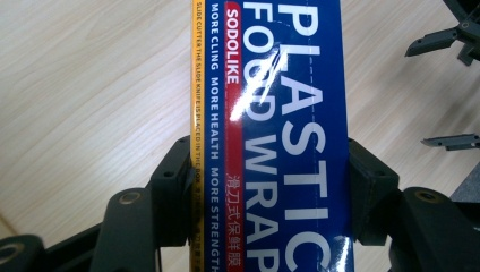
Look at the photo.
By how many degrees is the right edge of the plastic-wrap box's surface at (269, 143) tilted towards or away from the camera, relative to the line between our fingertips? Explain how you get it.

Normal (right, down, forward): (0.02, -0.12, -0.99)
Line between the fingertips: (1.00, 0.01, 0.00)
Result: away from the camera by 1°

